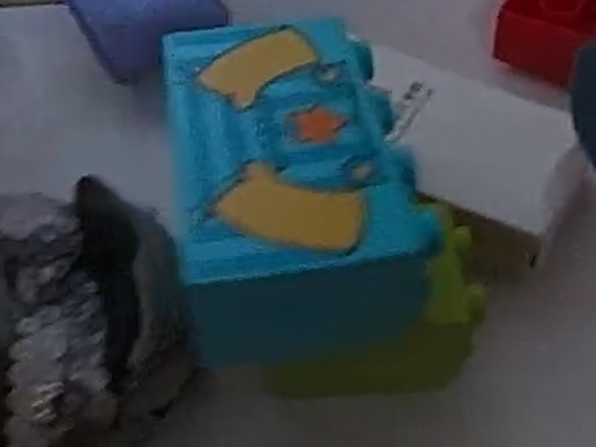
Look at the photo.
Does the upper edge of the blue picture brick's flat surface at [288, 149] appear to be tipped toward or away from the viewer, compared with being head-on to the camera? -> away
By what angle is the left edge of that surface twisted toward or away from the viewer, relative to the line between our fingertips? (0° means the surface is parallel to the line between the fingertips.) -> 4° away
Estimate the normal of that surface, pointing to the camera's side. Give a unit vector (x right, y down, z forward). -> [-0.01, -0.59, -0.81]
